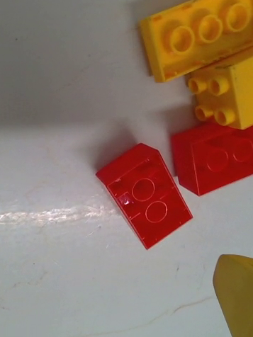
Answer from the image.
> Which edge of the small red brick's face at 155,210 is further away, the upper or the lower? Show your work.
Normal (right, down, forward): x=0.38, y=0.24, z=-0.89
Result: lower
